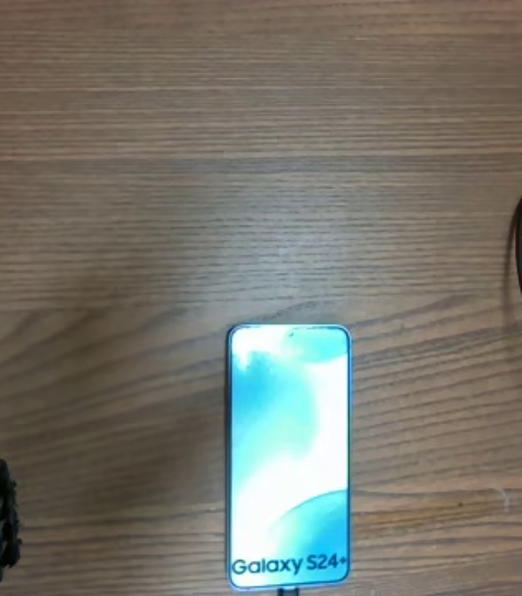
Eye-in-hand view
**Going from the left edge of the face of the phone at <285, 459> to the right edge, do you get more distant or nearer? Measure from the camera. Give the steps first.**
Normal (right, down, forward): x=0.11, y=-0.03, z=-0.99
Result: More distant

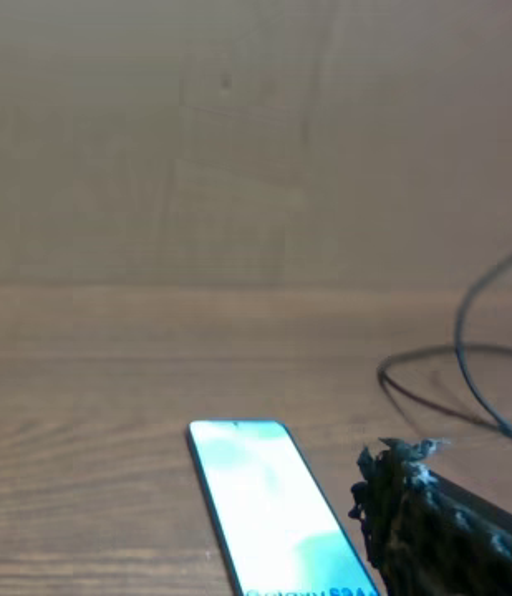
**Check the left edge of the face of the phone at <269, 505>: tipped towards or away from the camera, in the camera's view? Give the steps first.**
Normal (right, down, forward): x=0.17, y=-0.89, z=-0.42
Result: Towards the camera

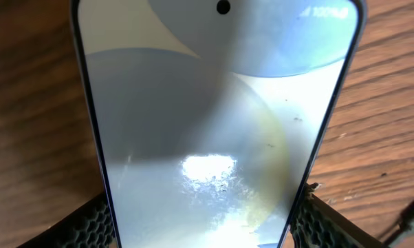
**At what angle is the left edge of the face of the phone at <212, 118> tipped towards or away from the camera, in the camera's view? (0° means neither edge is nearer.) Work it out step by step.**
Normal (right, down, forward): x=0.09, y=0.46, z=-0.88
Result: 8 deg towards the camera

